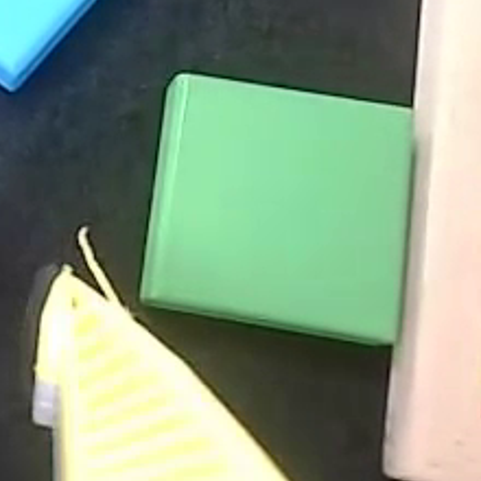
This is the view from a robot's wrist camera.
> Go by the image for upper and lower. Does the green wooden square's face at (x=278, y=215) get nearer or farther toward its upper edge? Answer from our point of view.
Farther
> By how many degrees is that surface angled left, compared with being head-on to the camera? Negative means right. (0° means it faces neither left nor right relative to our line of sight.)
-17
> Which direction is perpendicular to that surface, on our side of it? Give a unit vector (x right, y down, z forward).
[0.25, -0.12, -0.96]
